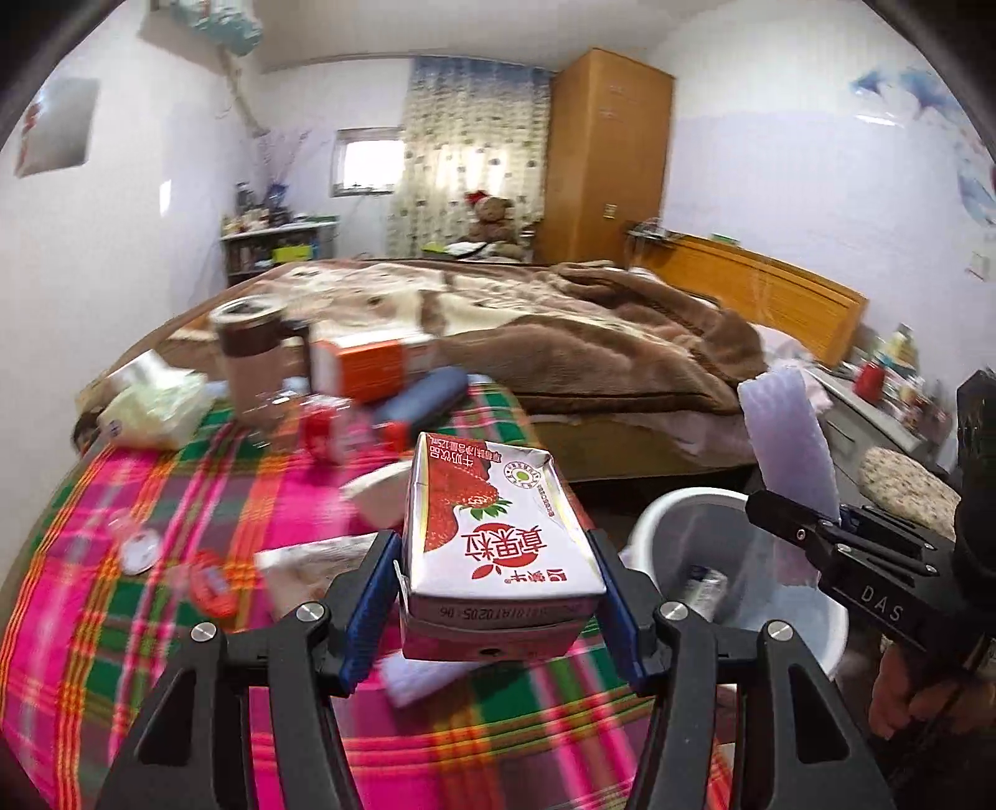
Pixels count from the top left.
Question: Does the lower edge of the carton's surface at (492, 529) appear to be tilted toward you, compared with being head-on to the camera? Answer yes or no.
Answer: Yes.

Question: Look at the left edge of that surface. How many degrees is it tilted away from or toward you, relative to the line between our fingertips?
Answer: 9° toward me.

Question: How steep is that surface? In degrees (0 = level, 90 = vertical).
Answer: 4°.

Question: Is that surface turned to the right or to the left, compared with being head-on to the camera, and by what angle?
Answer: 13° to the right.

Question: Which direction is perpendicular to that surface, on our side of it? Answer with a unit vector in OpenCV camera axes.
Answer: (0.17, -0.88, -0.45)

